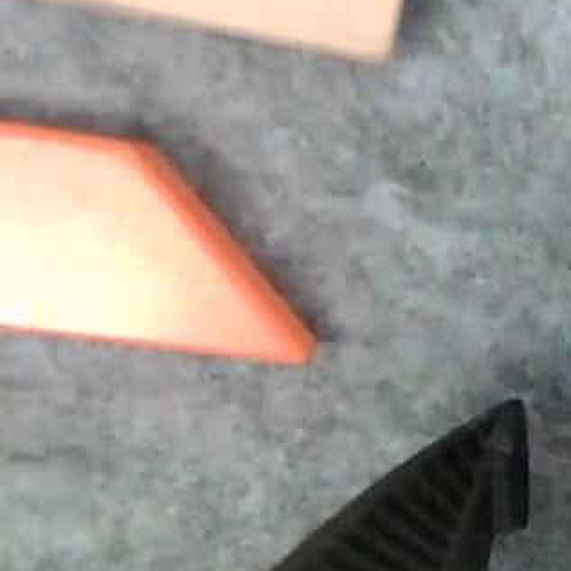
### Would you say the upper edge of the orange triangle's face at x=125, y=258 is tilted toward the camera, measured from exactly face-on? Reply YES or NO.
YES

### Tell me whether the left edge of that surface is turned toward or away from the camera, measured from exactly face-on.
away from the camera

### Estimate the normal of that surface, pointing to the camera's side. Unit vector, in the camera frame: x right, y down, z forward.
x=-0.20, y=0.18, z=-0.96

